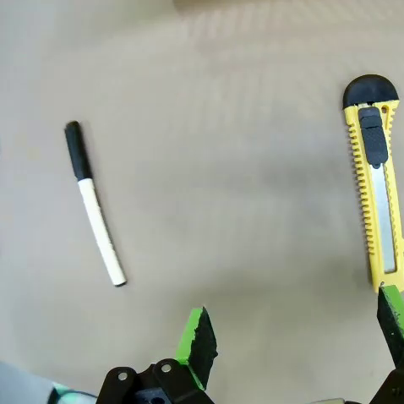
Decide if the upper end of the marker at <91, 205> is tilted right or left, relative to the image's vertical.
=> Left
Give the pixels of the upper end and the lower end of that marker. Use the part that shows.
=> <71, 121> and <120, 286>
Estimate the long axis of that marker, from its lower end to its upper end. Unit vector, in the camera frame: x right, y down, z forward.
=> (-0.31, -0.95, -0.03)
